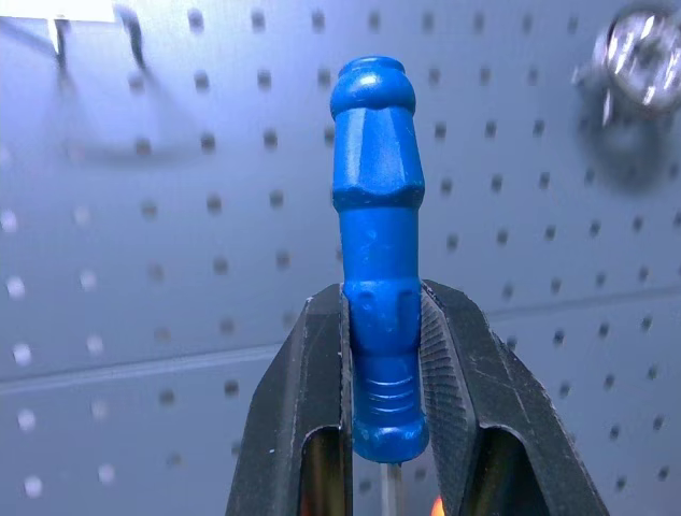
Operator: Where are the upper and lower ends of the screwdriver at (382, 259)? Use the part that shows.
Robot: (371, 56) and (393, 463)
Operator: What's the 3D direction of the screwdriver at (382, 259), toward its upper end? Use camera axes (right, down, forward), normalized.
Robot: x=-0.05, y=-1.00, z=-0.01
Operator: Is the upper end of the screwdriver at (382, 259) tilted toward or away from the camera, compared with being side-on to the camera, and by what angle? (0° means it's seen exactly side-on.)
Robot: 2 deg toward the camera
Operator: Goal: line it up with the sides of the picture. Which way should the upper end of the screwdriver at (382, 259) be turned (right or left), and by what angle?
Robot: turn it 3 deg right
